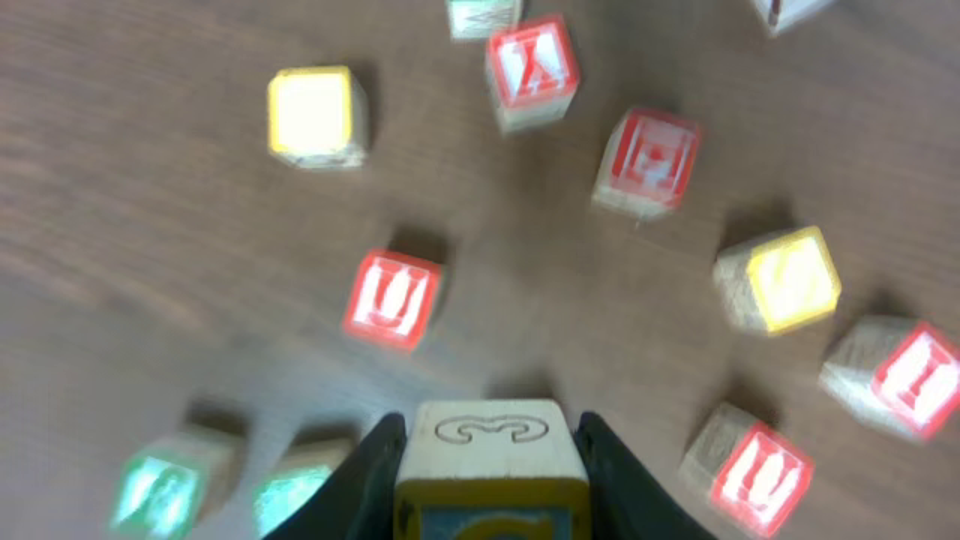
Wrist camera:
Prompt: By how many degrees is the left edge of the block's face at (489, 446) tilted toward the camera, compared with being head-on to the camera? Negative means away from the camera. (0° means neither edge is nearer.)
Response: 0

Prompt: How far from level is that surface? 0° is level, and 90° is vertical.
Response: 82 deg

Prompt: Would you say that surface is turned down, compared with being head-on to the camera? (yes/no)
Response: no

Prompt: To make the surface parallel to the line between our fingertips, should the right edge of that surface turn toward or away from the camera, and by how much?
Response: turn it 1 deg away from the camera

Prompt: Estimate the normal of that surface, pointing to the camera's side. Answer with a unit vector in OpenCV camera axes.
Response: (0.00, -0.99, -0.11)

